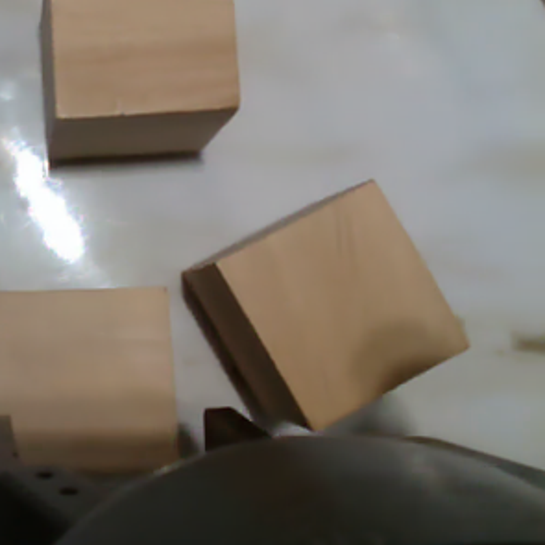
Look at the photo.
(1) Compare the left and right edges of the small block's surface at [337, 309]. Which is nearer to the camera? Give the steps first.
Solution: Normal (right, down, forward): (0.28, -0.08, -0.96)
Result: the left edge
